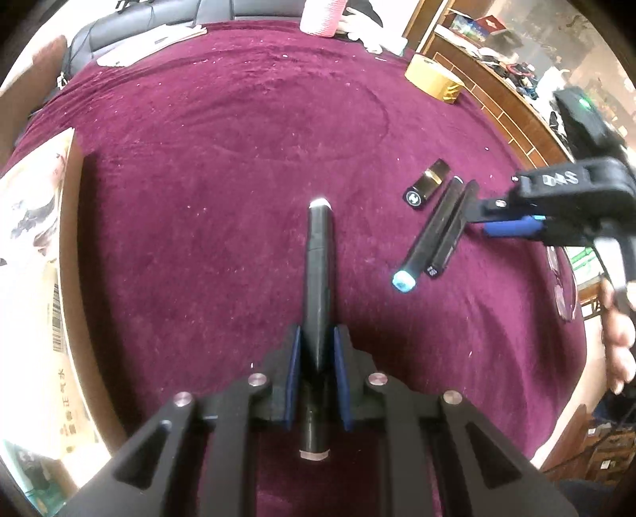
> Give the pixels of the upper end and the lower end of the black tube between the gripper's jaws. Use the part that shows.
322,199 and 312,459
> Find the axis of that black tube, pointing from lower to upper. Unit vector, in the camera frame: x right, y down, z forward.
x=0.04, y=-0.88, z=0.48
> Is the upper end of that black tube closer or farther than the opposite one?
Farther.
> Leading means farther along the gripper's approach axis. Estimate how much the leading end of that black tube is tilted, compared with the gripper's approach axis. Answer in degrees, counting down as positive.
-48
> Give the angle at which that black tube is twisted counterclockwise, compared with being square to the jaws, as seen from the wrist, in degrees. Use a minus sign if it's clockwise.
-3
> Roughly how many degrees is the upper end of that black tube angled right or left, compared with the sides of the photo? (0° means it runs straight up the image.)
2 degrees right.
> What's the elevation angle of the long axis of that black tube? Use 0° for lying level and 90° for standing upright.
4 degrees.
